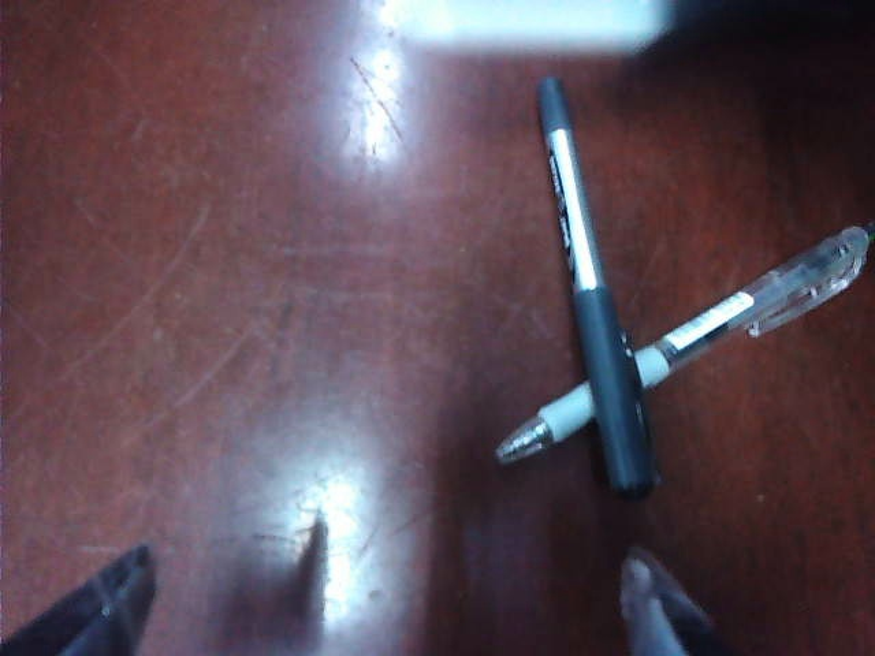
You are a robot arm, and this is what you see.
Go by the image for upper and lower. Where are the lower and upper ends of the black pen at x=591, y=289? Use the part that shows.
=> x=638, y=497 and x=544, y=79
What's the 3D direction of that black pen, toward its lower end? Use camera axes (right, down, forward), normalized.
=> (0.11, 0.92, -0.37)
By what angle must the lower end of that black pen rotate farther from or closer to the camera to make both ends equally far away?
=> Turn it farther from the camera by 25°
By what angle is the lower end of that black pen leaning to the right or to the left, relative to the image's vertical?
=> To the right by 13°
